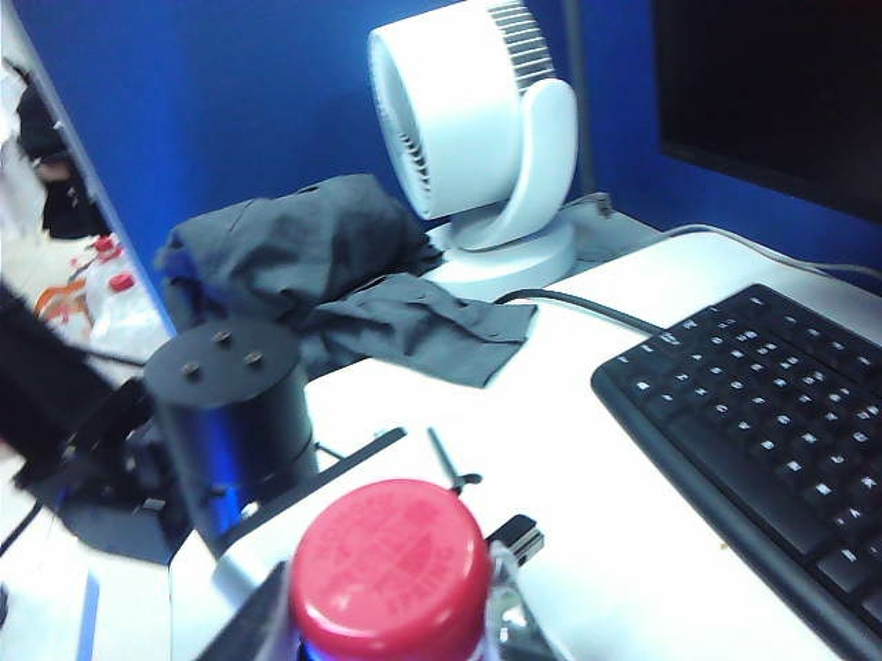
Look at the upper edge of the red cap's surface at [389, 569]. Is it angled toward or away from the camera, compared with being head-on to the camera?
away from the camera

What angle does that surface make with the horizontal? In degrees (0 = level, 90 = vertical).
9°

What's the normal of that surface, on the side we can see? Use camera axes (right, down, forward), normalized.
(-0.06, -0.84, -0.54)

